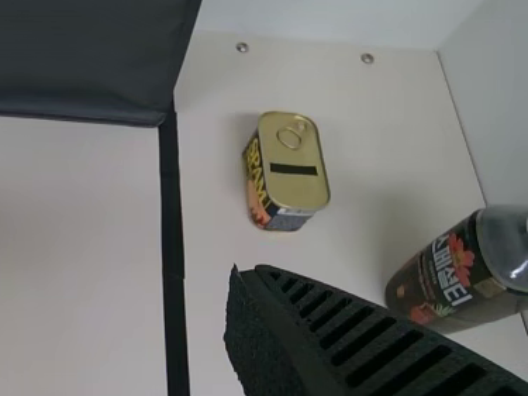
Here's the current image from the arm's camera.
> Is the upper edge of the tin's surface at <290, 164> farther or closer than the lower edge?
Farther
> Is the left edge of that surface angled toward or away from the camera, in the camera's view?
Toward
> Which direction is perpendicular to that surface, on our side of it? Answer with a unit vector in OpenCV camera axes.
(0.33, -0.52, -0.78)
